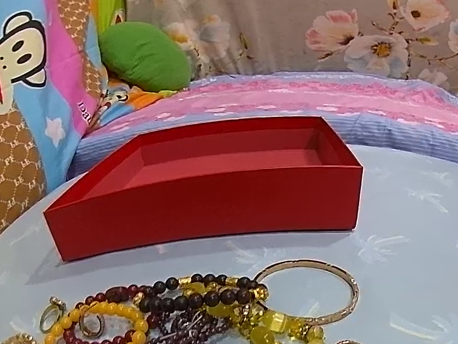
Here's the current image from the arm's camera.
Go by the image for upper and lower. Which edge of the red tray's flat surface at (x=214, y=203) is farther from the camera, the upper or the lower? Lower.
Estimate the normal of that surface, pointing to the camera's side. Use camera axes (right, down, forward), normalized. x=-0.09, y=0.34, z=-0.94
